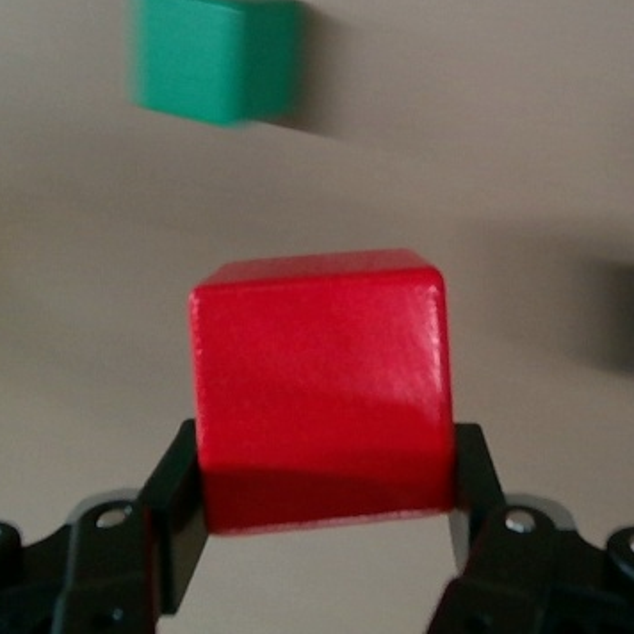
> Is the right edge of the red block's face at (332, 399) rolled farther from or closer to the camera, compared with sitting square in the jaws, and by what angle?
3° farther
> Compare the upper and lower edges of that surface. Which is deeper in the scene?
lower
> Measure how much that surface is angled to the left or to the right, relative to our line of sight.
1° left
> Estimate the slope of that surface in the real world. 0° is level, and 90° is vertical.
28°
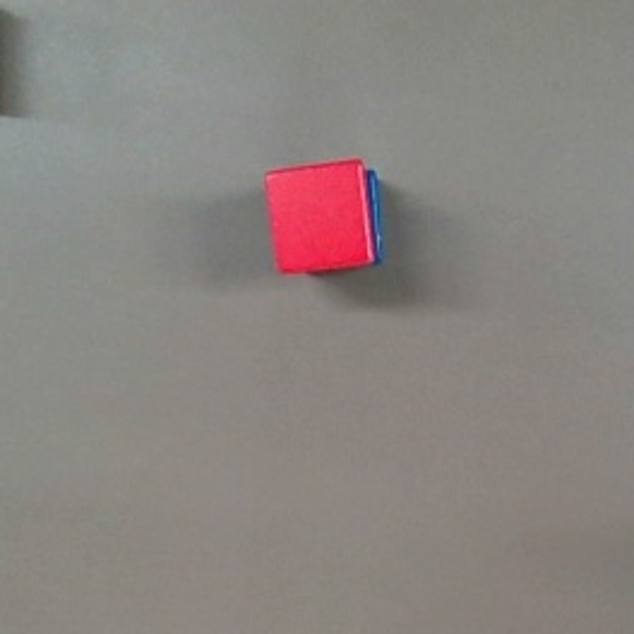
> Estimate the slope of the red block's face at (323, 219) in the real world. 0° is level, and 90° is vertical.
11°
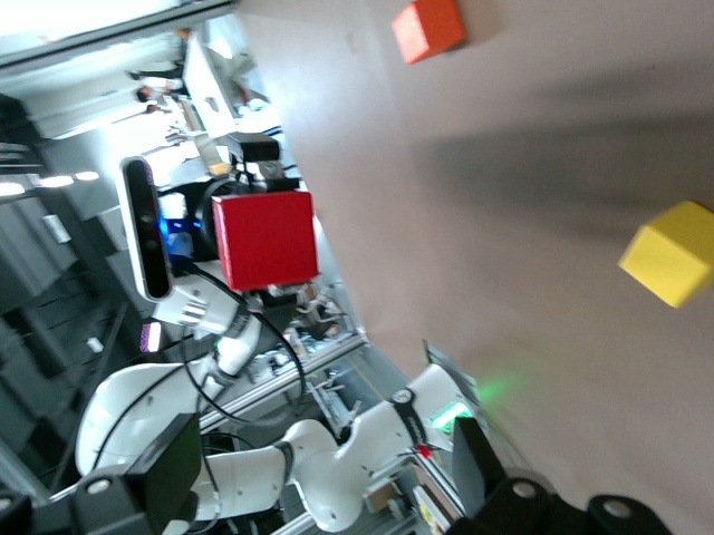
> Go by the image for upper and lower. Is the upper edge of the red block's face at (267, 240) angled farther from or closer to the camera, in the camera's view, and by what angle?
5° closer
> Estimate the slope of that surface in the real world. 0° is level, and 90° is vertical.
87°
